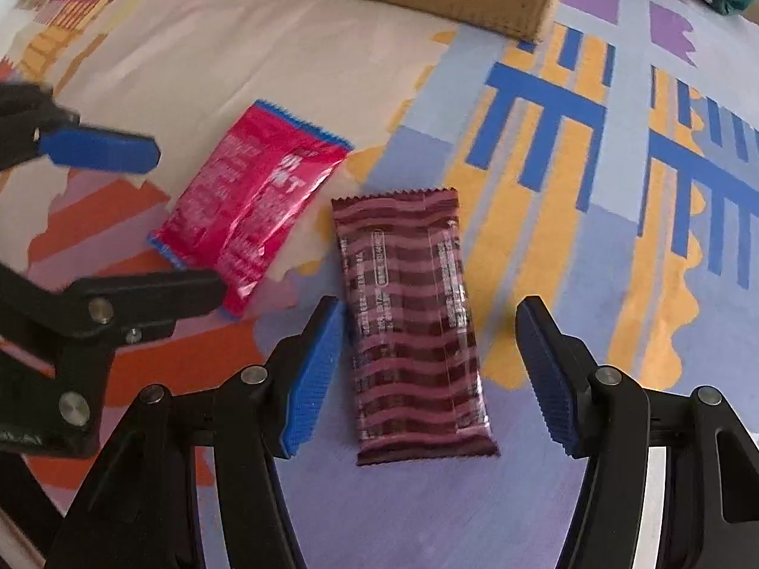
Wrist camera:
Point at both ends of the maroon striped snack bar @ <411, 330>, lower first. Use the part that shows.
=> <430, 467> and <395, 191>
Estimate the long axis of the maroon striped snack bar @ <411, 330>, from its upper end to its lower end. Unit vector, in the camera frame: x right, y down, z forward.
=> [0.09, 0.98, -0.17]
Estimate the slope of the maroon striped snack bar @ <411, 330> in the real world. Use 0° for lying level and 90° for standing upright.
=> 2 degrees
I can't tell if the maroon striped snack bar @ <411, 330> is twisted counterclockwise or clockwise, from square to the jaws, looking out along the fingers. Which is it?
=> CCW
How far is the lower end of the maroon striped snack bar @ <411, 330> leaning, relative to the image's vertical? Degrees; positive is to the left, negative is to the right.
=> -7
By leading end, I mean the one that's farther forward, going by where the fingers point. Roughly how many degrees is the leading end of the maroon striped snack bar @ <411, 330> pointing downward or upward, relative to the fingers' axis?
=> up by 54 degrees
